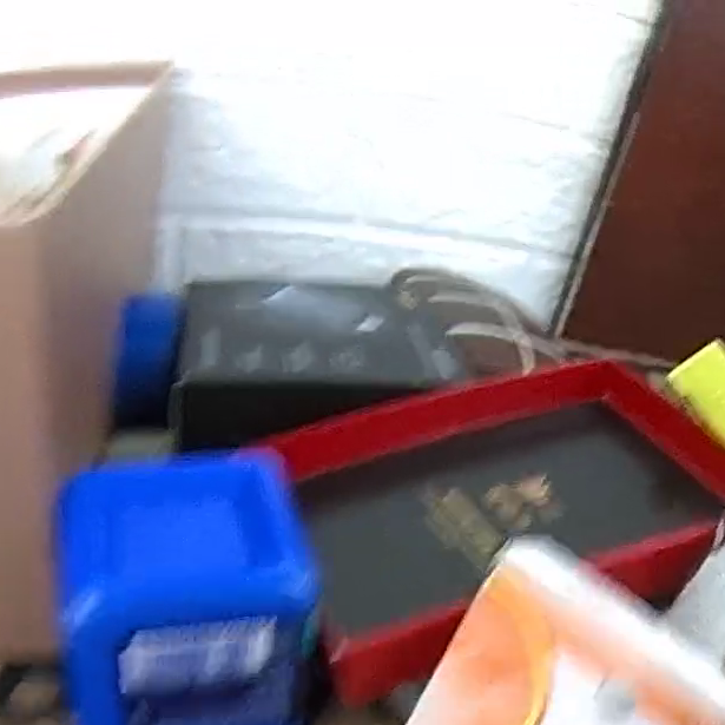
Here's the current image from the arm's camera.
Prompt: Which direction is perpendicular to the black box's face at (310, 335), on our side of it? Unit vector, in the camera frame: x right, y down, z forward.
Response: (0.13, -0.89, -0.43)

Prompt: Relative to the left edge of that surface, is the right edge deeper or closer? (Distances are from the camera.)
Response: deeper

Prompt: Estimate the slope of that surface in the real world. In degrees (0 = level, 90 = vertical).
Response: 2 deg

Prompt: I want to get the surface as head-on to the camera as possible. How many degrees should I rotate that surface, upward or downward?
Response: turn it downward by 66 deg

